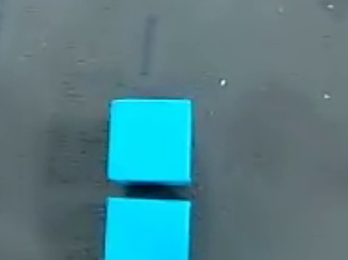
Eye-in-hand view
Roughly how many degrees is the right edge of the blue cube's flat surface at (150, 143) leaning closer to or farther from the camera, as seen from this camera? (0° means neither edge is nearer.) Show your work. Normal (right, down, forward): [-0.03, -0.21, -0.98]
Result: 6° closer
